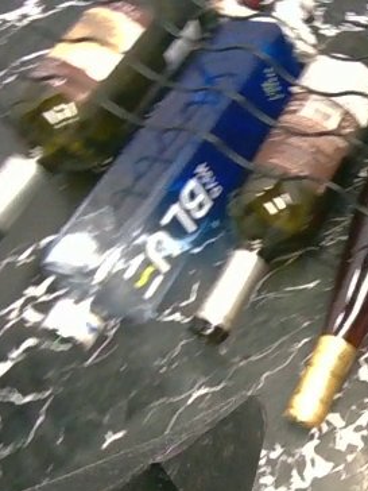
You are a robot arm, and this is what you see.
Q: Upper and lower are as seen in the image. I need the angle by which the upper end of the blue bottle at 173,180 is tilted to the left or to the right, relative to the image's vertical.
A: 34° right
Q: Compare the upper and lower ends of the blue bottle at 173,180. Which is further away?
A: Upper
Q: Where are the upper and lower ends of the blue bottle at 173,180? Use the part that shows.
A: 279,26 and 66,337
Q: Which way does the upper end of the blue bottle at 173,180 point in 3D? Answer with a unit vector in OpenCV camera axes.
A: [0.48, -0.79, 0.37]
